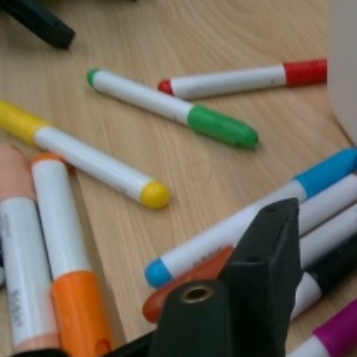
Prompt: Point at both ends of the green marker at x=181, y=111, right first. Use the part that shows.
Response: x=257, y=141 and x=87, y=74

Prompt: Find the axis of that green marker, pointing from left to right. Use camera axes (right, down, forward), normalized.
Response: (0.74, 0.35, -0.58)

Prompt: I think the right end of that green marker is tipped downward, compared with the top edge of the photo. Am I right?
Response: Yes

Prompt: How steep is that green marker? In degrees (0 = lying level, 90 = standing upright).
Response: 1°

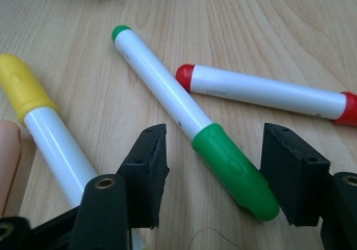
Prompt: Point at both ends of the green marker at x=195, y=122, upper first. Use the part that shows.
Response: x=115, y=27 and x=274, y=217

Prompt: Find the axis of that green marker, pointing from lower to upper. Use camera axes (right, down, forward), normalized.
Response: (-0.57, -0.72, 0.40)

